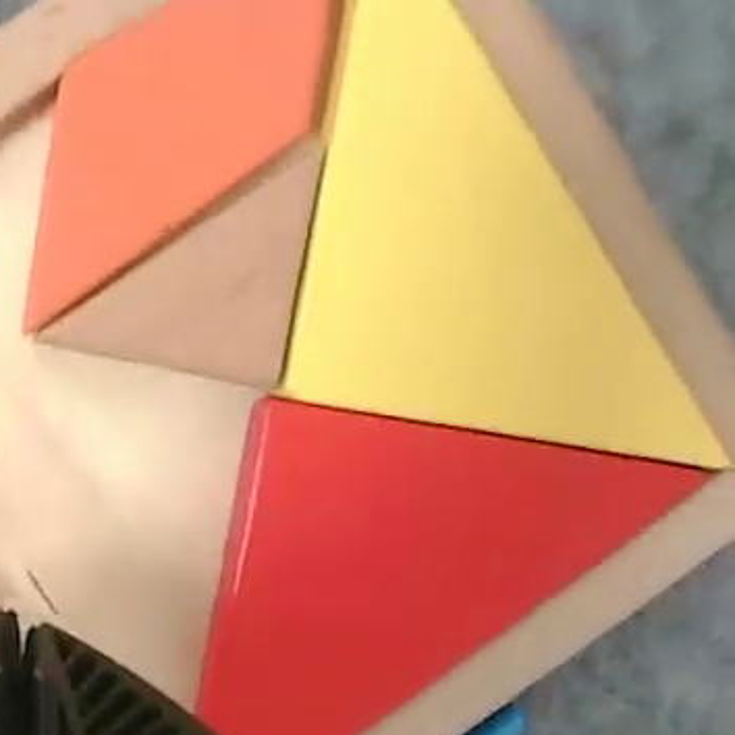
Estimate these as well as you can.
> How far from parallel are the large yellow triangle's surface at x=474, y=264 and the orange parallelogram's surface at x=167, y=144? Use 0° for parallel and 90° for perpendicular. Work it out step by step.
Normal (right, down, forward): x=0.37, y=-0.04, z=-0.93
Other normal: x=0.30, y=-0.05, z=-0.95
Result: 4°
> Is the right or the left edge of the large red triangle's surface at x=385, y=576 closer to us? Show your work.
Normal (right, down, forward): x=0.36, y=-0.02, z=-0.93
Result: left
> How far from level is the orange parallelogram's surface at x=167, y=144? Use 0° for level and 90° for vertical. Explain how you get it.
Normal (right, down, forward): x=0.30, y=-0.05, z=-0.95
Up: x=0.35, y=-0.04, z=-0.93
Result: 3°
